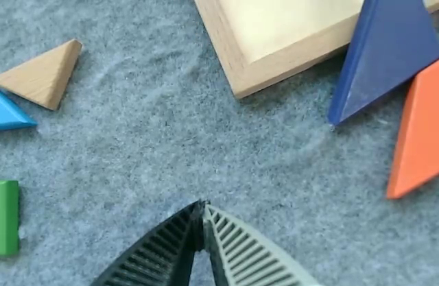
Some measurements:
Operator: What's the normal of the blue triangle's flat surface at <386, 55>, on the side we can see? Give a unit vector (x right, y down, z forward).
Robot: x=-0.06, y=0.12, z=-0.99
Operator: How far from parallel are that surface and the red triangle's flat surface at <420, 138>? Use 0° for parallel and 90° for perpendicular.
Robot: 18 degrees
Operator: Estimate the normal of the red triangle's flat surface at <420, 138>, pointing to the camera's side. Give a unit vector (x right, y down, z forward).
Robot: x=-0.21, y=-0.15, z=-0.97
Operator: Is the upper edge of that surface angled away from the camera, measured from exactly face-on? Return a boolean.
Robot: true
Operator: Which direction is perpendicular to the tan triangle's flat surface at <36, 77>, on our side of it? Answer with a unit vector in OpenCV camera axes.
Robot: x=-0.15, y=-0.12, z=-0.98
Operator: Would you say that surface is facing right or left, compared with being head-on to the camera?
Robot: left
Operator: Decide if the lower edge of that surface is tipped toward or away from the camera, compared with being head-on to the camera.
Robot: toward
